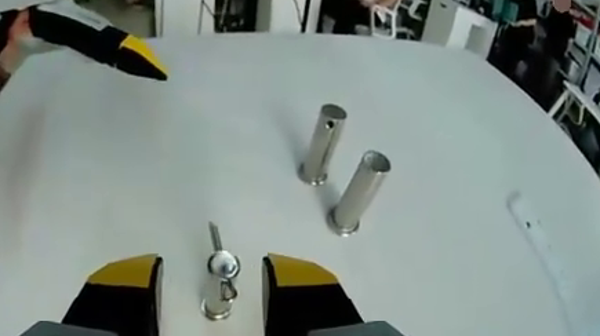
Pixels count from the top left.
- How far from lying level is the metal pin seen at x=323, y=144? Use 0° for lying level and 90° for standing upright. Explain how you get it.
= Ends: lower x=308, y=184; upper x=336, y=104
Axis, upper to lower (right, down, forward): x=-0.23, y=0.70, z=0.68
Up: x=0.24, y=-0.70, z=-0.68
Result: 89 degrees.
